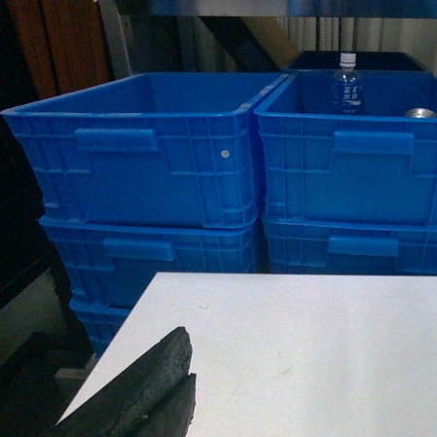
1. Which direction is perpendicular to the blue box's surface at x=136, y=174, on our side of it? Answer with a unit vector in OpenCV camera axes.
(-0.28, 0.49, -0.83)
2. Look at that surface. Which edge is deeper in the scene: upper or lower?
The lower edge
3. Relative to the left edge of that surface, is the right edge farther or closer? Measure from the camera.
Closer
